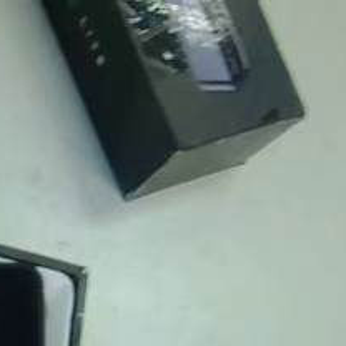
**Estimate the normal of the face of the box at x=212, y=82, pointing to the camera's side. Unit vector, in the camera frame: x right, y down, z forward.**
(0.55, -0.46, -0.70)

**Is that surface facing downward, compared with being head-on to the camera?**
nope

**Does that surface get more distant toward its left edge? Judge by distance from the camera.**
nope

